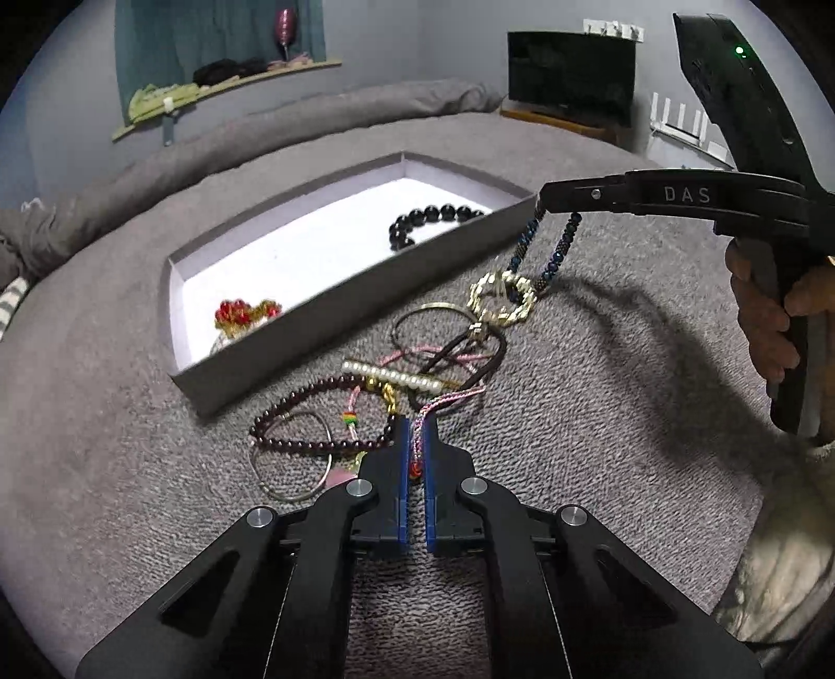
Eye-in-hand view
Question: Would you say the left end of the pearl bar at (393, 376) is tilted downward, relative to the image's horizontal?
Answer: no

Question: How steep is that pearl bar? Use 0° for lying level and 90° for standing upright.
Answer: 6 degrees

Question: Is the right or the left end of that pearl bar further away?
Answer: left

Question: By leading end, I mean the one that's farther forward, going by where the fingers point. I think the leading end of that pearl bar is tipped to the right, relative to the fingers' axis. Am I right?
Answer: no

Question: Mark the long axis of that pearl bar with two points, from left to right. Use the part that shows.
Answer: (342, 363) and (444, 389)

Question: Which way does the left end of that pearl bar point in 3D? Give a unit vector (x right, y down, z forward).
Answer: x=-0.90, y=-0.17, z=0.39

